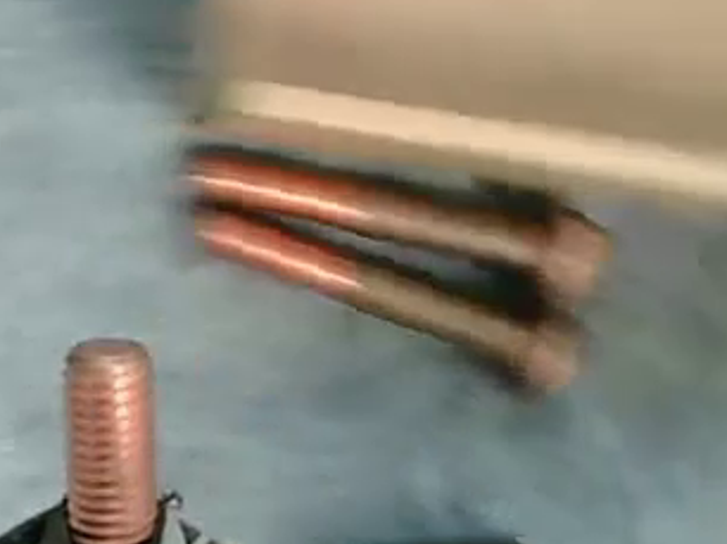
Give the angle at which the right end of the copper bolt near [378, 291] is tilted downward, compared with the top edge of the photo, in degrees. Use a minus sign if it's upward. 21
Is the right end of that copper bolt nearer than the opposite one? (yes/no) no
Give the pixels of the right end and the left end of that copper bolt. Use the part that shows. [578, 366] and [193, 222]
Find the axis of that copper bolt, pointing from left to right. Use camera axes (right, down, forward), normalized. x=0.91, y=0.36, z=0.19
